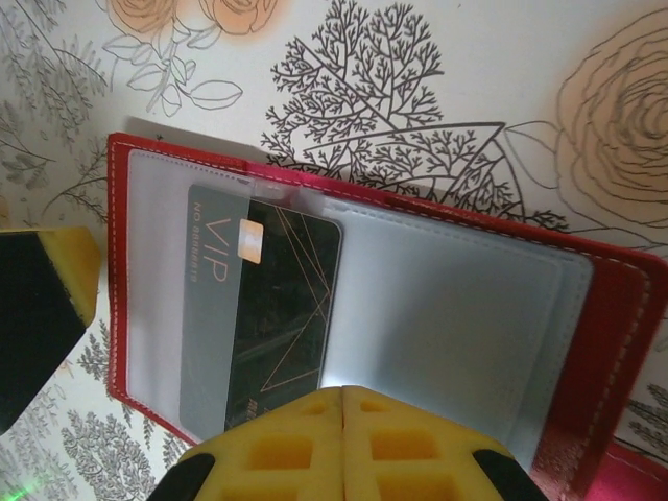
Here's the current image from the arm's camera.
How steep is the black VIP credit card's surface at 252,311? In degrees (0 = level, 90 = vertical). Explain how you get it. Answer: Normal (right, down, forward): (-0.50, 0.17, -0.85)
Up: (-0.48, 0.17, -0.86)
Result: 1°.
